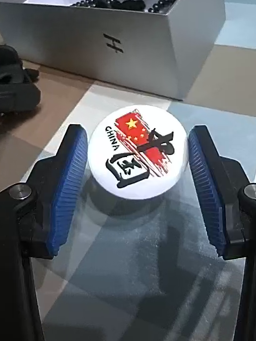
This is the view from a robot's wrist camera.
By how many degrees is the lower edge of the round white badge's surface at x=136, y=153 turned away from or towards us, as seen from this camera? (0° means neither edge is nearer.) Towards by 16 degrees
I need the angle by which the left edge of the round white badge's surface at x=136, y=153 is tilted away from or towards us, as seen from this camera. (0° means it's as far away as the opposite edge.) Away by 5 degrees
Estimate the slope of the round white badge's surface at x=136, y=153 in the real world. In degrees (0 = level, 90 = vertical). 18 degrees
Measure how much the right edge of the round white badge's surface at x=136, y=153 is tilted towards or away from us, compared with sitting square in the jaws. Towards by 4 degrees
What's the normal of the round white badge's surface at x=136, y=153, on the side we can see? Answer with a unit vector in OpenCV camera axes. (-0.10, -0.23, -0.97)
